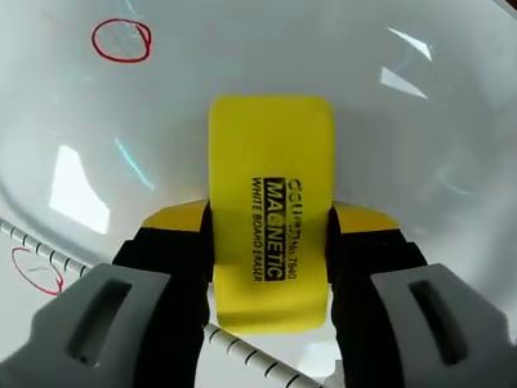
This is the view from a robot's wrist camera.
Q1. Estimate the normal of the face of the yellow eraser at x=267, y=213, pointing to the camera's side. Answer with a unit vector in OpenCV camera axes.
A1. [0.01, 0.18, -0.98]

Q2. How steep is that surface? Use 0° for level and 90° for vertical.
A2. 6 degrees

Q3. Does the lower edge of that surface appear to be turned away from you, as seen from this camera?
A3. yes

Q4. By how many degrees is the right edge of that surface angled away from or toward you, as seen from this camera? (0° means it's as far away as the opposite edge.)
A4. away from me by 3 degrees

